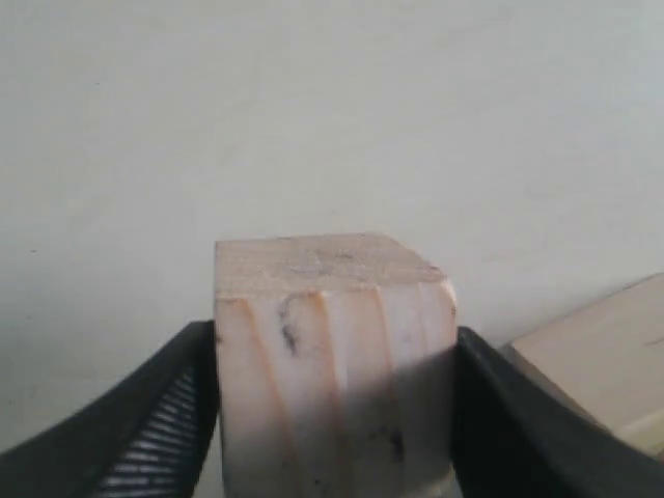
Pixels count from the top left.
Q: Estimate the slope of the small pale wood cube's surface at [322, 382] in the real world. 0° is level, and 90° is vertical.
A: 7 degrees
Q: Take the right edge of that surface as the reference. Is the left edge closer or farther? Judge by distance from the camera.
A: Closer
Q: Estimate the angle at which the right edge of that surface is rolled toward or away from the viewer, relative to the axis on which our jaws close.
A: 11 degrees away from the viewer
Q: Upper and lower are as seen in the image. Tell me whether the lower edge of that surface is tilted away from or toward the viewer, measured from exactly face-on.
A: Away from the viewer
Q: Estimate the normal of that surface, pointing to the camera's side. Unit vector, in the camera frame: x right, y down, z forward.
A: [0.19, 0.19, -0.96]
